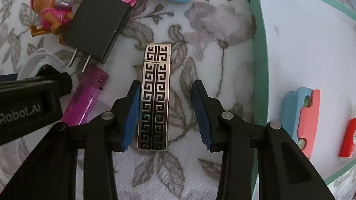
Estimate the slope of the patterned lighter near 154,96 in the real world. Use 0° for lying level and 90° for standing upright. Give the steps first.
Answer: Ends: lower 150,149; upper 159,42
Axis, upper to lower (right, down, forward): [-0.06, 1.00, -0.01]
Up: [0.05, -0.09, -0.99]
Result: 5 deg.
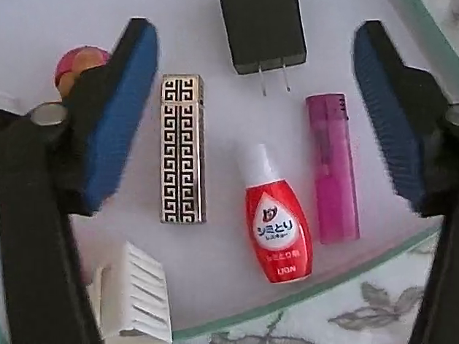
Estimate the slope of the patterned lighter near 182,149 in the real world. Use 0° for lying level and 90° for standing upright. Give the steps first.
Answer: Ends: lower 184,224; upper 180,74
Axis, upper to lower (right, down, forward): [0.05, 1.00, -0.04]
Up: [-0.14, -0.04, -0.99]
Result: 0 deg.
